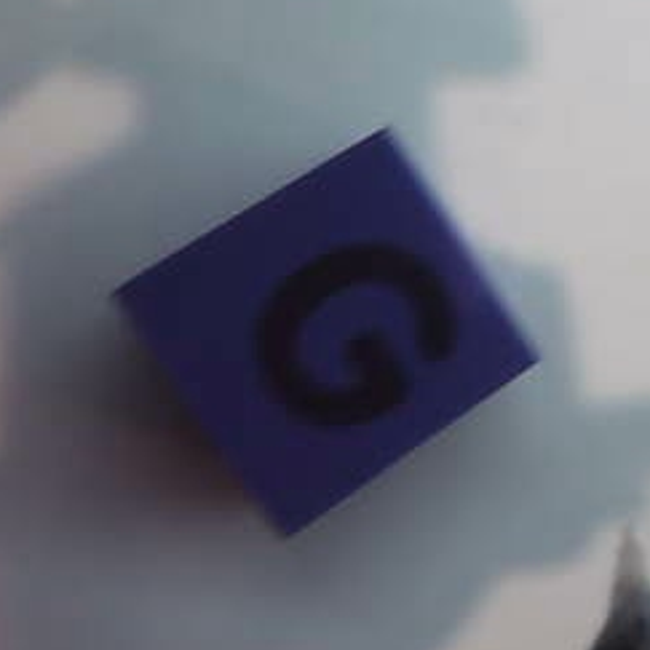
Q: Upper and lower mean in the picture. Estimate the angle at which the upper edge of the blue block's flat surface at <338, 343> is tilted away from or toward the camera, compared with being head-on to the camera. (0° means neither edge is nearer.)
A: 6° toward the camera
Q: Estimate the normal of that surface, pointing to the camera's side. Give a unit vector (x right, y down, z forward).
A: [0.00, 0.08, -1.00]
